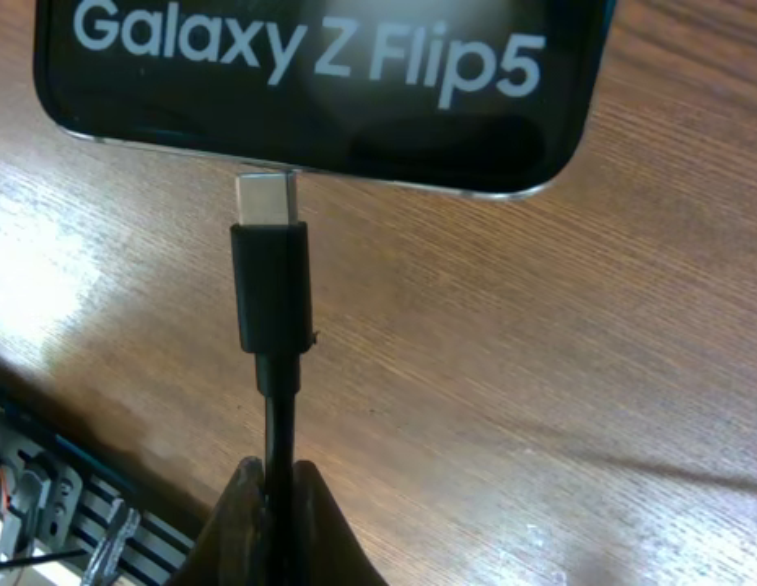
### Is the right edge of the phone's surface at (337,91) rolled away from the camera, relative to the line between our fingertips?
Nope

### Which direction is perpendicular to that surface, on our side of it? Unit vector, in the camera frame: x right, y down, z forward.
[-0.02, 0.16, -0.99]

